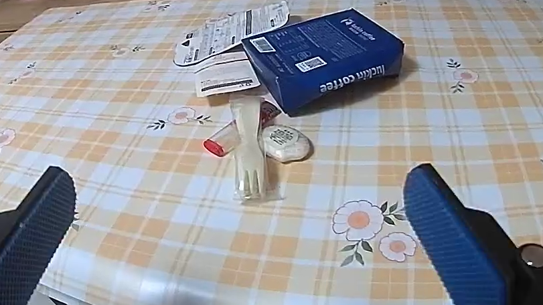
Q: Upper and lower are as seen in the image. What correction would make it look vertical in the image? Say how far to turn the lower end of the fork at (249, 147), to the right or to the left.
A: Turn it to the left by 4 deg
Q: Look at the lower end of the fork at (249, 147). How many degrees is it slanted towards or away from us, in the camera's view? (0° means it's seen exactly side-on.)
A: Towards us by 40 deg
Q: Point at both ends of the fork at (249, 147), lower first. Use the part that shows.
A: (252, 199) and (245, 96)
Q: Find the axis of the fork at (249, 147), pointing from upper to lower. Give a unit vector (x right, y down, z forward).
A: x=0.09, y=0.78, z=-0.62
